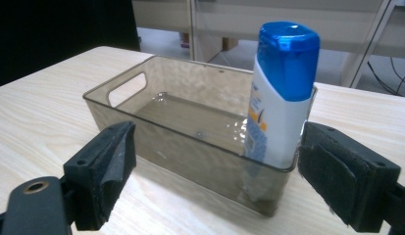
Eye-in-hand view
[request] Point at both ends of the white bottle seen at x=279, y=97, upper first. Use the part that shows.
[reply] x=295, y=22 and x=265, y=165
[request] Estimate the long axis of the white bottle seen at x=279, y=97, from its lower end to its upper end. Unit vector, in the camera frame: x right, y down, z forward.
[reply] x=0.00, y=-0.85, z=-0.52
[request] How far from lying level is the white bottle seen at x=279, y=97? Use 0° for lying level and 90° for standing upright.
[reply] 83 degrees
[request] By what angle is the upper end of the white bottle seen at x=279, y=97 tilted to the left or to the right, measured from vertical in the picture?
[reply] right by 12 degrees
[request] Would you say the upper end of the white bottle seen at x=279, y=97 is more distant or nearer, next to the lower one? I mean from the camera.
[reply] nearer
